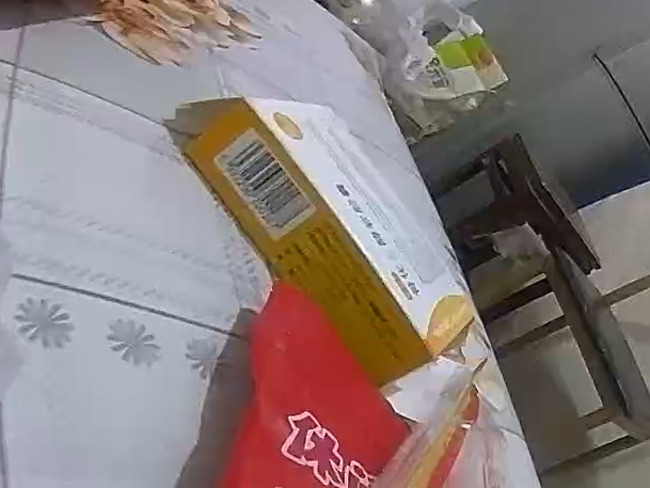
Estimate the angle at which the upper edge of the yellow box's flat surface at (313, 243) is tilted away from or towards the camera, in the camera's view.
1° towards the camera

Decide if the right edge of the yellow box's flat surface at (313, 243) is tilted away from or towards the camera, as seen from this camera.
towards the camera

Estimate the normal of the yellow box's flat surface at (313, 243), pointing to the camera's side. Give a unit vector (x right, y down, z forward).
(-0.28, 0.01, -0.96)

